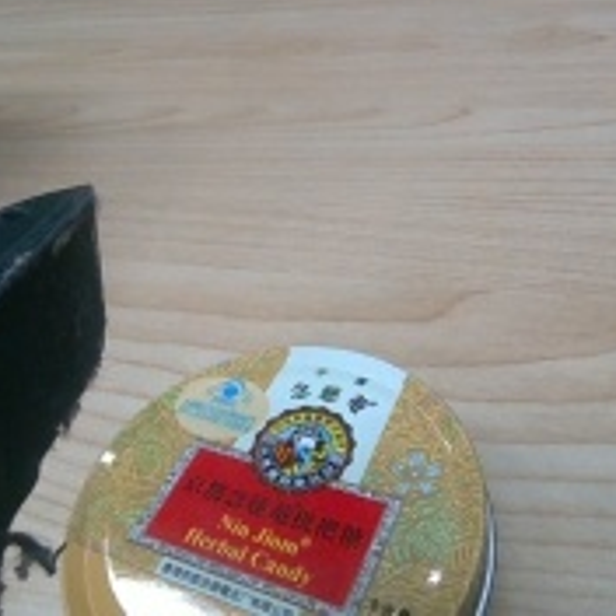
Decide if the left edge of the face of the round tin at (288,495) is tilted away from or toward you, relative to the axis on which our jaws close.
Away from me
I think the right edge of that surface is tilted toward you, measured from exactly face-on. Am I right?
Yes
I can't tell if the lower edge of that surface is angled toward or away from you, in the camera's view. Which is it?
Toward me
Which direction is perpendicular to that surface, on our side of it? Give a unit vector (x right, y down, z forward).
x=-0.17, y=-0.73, z=-0.67
